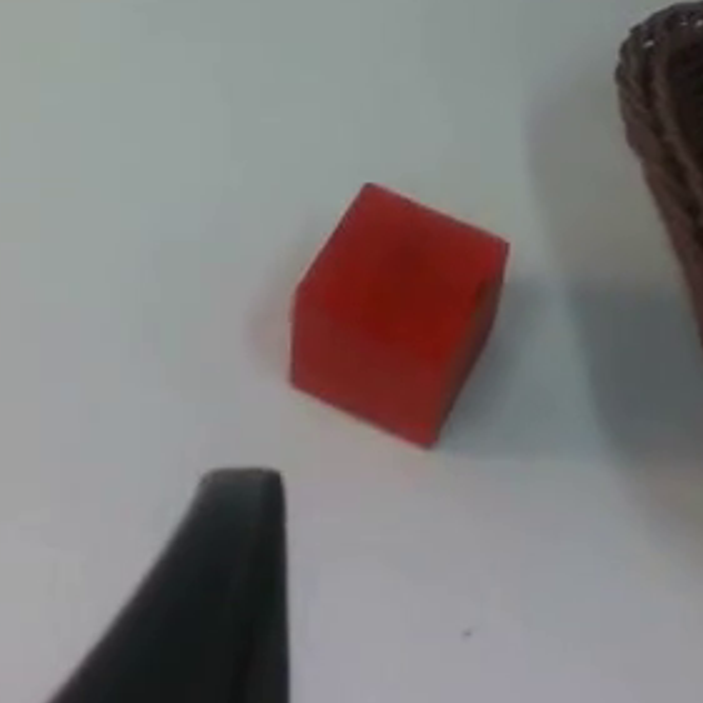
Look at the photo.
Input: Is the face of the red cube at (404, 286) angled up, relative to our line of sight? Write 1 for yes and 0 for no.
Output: 1
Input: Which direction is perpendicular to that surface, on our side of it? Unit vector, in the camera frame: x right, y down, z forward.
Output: [0.04, -0.51, -0.86]
